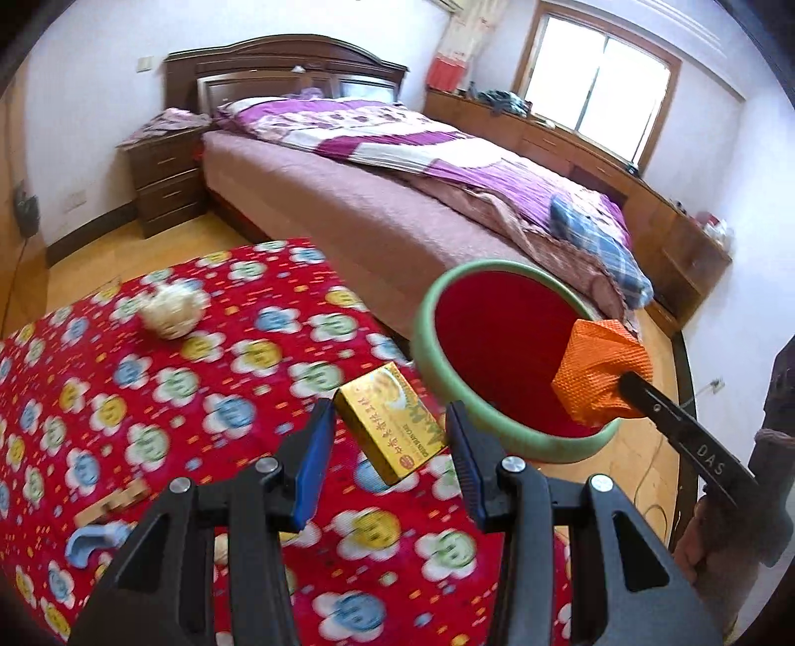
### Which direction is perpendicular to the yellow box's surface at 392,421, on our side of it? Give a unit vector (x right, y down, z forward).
(0.30, -0.59, -0.75)

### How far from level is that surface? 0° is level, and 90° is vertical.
9 degrees

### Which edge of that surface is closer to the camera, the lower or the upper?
the lower edge

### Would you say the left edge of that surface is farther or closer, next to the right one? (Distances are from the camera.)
closer

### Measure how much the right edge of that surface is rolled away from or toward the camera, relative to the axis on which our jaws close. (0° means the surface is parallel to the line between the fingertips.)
16 degrees away from the camera

